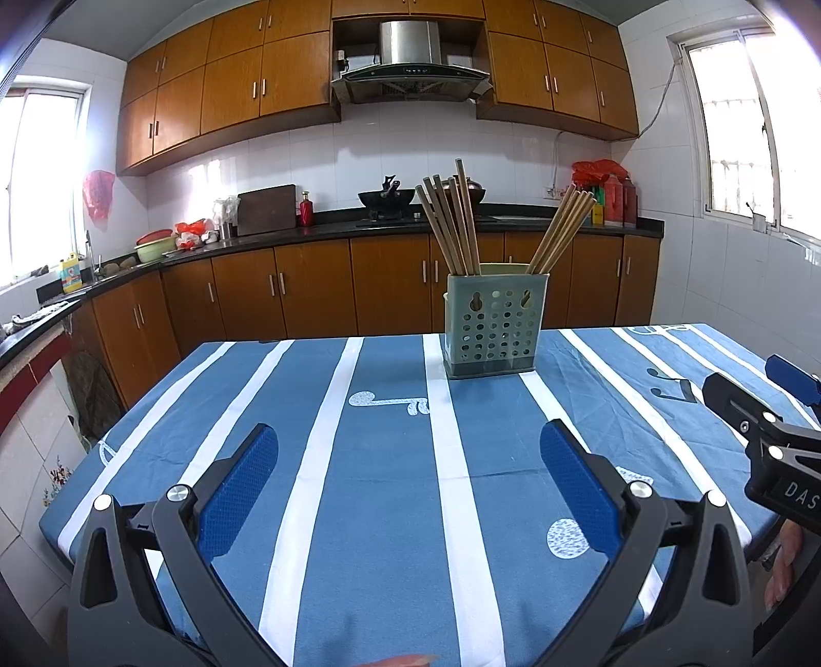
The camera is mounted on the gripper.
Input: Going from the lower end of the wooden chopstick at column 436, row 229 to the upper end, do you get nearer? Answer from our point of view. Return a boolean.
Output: true
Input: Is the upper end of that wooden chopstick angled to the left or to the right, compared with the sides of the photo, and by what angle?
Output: left by 23°
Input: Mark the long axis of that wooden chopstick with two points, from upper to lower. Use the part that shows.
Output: column 417, row 185 and column 455, row 274
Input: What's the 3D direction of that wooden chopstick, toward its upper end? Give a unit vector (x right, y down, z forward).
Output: [-0.38, -0.64, -0.67]
